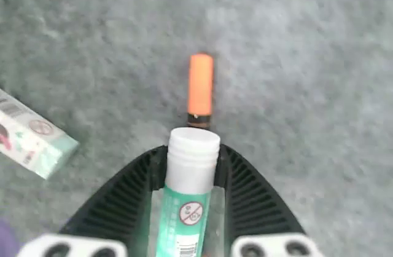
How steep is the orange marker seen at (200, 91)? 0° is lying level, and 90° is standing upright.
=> 3 degrees
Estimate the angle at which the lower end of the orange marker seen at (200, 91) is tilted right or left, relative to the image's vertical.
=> left by 3 degrees
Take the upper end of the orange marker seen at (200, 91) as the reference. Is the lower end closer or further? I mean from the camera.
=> further
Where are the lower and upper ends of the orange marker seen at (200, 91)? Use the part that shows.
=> (198, 128) and (202, 53)
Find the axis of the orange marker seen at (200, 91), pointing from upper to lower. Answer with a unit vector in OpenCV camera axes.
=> [-0.05, 0.96, 0.28]
